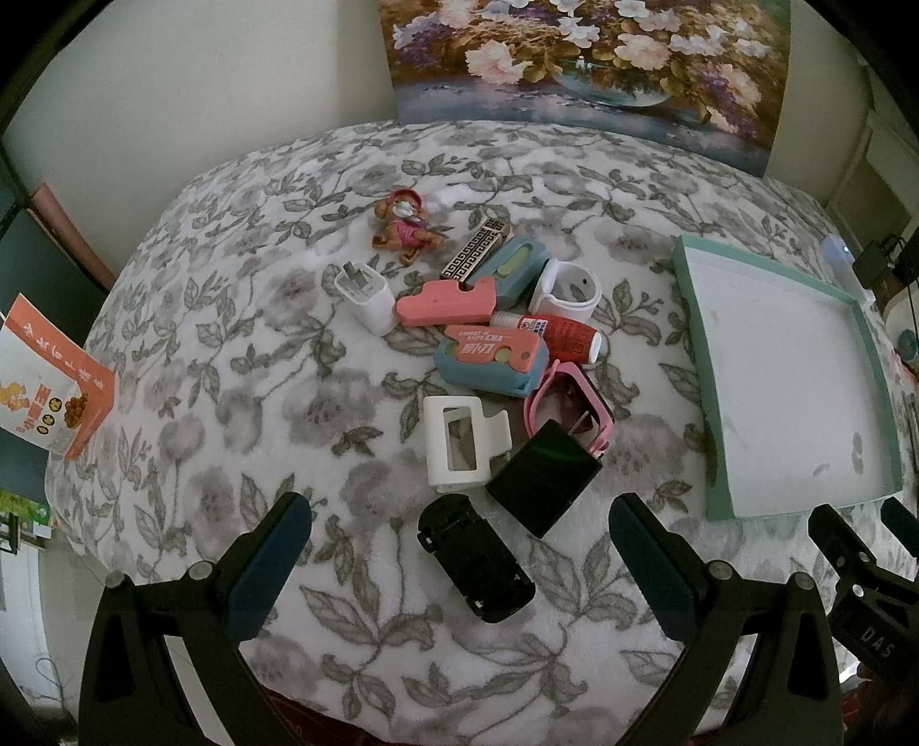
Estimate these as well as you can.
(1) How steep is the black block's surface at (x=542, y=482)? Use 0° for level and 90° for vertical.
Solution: 11 degrees
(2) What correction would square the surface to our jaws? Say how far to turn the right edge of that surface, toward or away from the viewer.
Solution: Turn it away from the viewer by 12 degrees
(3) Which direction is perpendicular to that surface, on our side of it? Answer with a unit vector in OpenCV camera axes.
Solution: (-0.19, -0.29, -0.94)
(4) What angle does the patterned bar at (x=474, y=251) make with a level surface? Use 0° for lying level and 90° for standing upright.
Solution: 1 degree
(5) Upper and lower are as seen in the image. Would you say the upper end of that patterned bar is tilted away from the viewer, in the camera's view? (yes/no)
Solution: Yes
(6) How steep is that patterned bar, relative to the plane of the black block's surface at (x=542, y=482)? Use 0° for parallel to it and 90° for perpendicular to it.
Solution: 12 degrees
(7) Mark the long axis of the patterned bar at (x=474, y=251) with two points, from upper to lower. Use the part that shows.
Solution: (x=501, y=220) and (x=448, y=283)
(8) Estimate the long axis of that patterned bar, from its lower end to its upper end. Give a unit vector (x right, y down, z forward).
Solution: (0.53, -0.78, 0.35)
